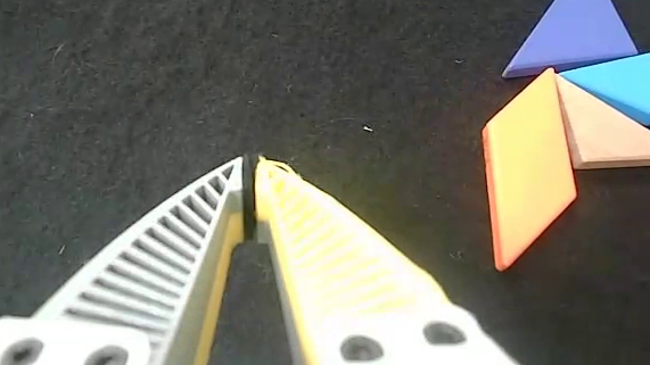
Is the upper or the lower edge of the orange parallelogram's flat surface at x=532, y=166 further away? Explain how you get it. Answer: Normal (right, down, forward): x=0.01, y=-0.31, z=-0.95
Result: the upper edge
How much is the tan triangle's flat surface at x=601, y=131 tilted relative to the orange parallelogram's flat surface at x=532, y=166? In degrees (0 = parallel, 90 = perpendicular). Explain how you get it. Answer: Normal (right, down, forward): x=0.03, y=-0.30, z=-0.95
Other normal: x=0.01, y=-0.31, z=-0.95
Result: 2°
